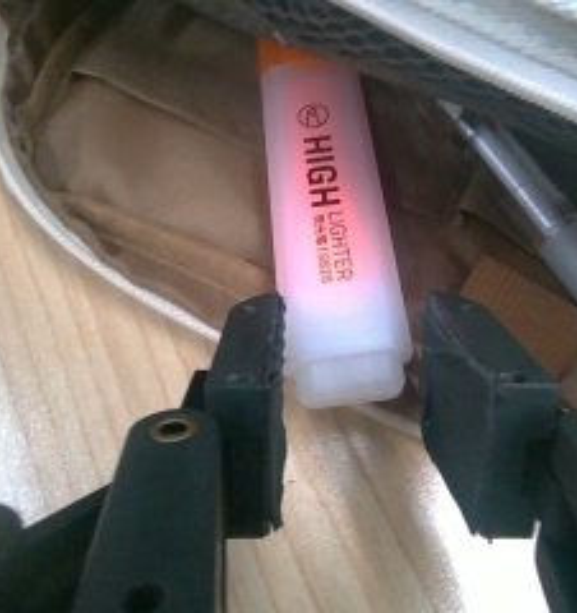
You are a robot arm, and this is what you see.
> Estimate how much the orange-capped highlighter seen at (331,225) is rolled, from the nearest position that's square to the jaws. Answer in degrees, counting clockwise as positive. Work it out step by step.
Ends: upper (300,35); lower (360,401)
Axis, lower to upper (right, down, forward): [-0.11, -0.91, 0.41]
Fingers: [0.02, -0.30, 0.96]
Result: -9
